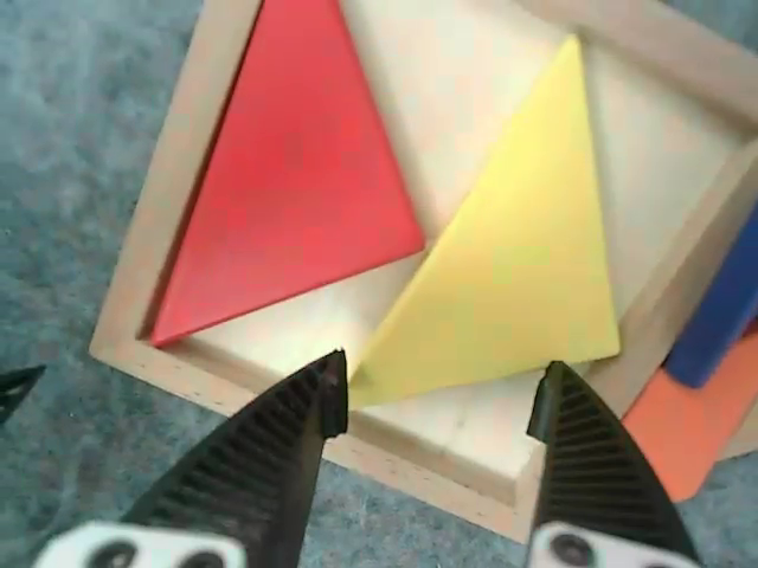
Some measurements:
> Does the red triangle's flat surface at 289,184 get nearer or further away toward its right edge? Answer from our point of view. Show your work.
Normal (right, down, forward): x=-0.08, y=0.26, z=-0.96
Result: Nearer.
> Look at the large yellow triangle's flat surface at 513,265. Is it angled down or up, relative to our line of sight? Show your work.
Normal (right, down, forward): x=-0.06, y=0.27, z=-0.96
Result: Down.
